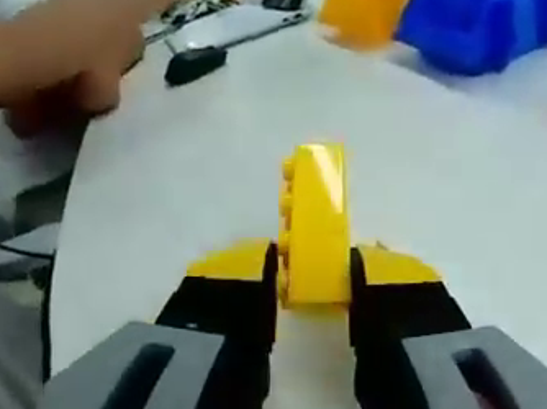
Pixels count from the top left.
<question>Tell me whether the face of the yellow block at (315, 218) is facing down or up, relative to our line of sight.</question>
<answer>up</answer>
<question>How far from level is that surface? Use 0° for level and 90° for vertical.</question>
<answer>16°</answer>
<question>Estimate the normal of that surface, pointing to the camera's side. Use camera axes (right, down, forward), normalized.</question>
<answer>[-0.11, -0.55, -0.83]</answer>
